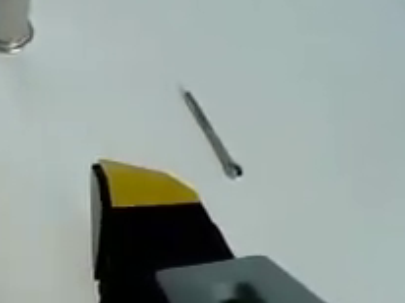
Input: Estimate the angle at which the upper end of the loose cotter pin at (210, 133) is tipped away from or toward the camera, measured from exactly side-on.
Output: Away by 8 deg
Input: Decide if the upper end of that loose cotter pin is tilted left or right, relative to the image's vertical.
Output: Left
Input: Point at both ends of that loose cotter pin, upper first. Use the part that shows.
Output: (181, 87) and (237, 180)
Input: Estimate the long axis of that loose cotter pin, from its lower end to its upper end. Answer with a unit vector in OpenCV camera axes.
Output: (-0.53, -0.84, 0.10)
